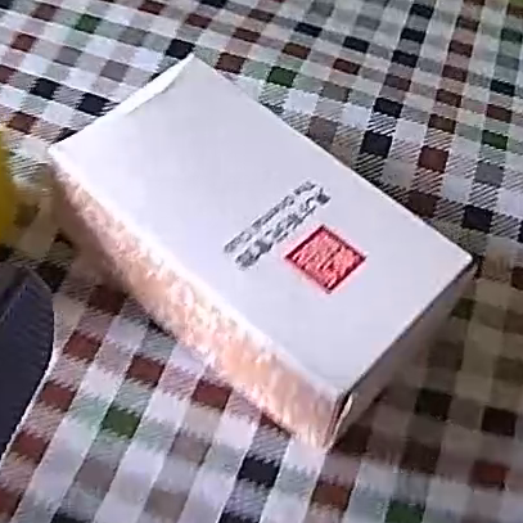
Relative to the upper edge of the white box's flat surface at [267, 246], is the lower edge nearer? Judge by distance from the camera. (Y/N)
Y

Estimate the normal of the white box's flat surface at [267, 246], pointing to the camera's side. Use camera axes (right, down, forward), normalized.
x=0.05, y=-0.55, z=-0.83

